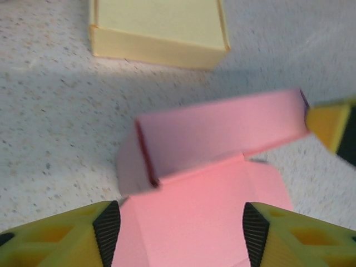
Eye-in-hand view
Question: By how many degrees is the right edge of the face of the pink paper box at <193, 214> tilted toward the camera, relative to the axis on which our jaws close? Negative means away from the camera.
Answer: -21

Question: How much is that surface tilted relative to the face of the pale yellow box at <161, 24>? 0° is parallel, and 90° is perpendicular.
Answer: 1 degree

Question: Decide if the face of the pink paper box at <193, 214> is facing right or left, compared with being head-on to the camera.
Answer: right

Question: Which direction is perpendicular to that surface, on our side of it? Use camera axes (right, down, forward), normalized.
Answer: x=0.33, y=-0.27, z=-0.90

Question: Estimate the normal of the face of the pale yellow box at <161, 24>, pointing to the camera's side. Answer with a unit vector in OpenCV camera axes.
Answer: x=0.34, y=-0.26, z=-0.90

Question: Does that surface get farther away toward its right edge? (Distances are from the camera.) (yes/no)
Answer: yes

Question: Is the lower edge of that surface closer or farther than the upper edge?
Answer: closer

